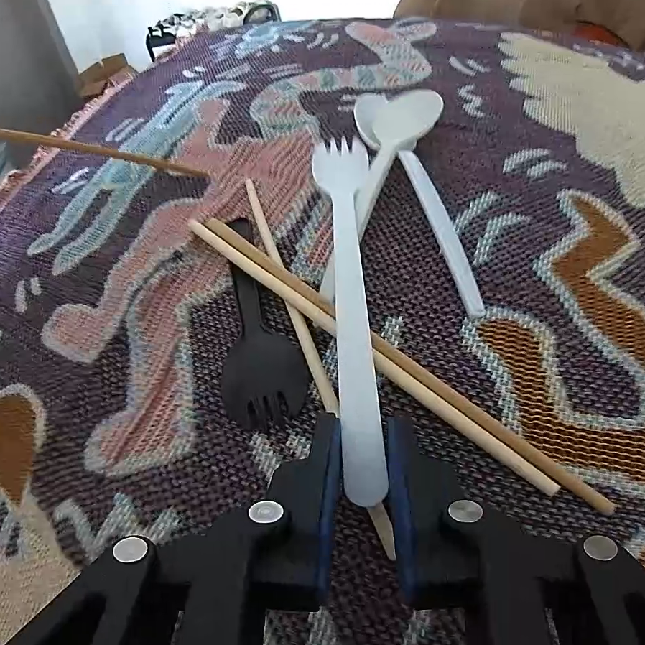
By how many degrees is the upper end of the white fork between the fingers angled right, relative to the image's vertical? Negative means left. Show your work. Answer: Ends: upper (x=339, y=140); lower (x=366, y=507)
Result: -4
